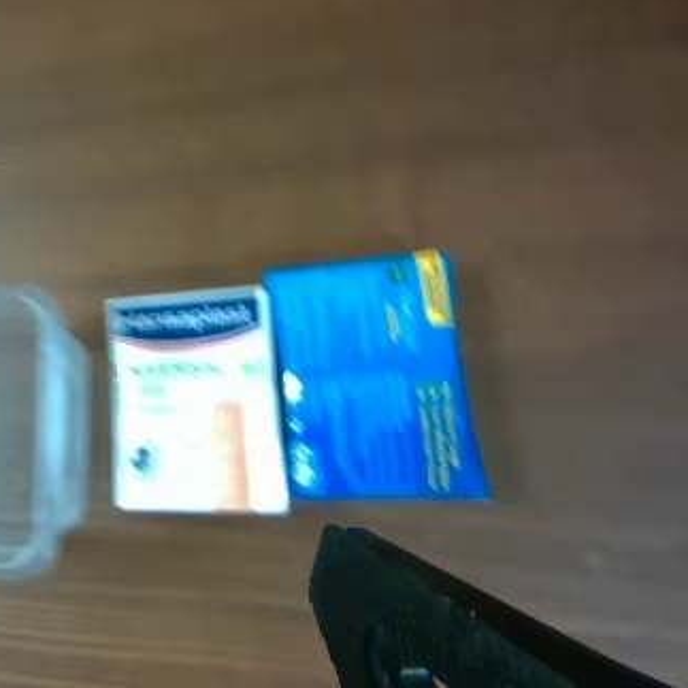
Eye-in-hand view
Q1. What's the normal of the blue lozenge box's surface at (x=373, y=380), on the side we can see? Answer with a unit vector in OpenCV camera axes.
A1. x=0.09, y=-0.14, z=-0.99

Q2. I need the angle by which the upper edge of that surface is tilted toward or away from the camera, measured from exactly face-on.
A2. away by 6 deg

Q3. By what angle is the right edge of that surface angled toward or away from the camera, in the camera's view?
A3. away by 7 deg

